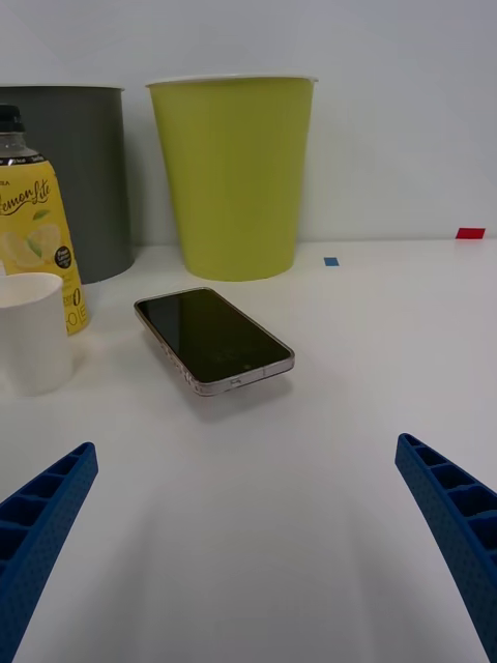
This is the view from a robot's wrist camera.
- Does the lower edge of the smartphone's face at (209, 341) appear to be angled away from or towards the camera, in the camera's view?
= towards
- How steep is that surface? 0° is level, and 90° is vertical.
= 1 deg
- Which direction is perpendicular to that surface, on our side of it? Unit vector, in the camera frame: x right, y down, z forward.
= x=-0.03, y=-0.88, z=-0.47
